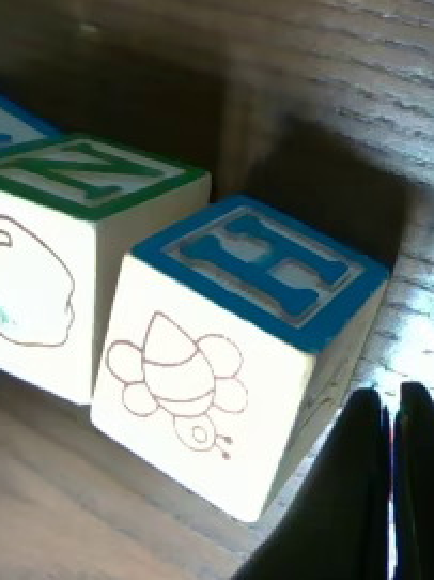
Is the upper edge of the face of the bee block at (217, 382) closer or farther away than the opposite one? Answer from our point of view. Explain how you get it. Normal (right, down, forward): [-0.54, 0.33, -0.77]
Result: closer
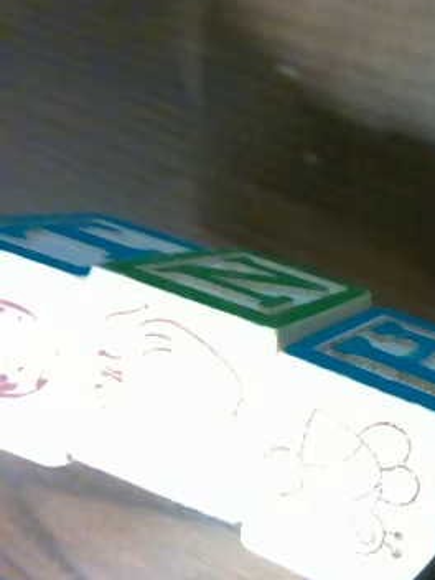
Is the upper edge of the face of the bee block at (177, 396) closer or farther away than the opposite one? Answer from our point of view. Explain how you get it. Normal (right, down, forward): [-0.67, 0.18, -0.72]
Result: closer
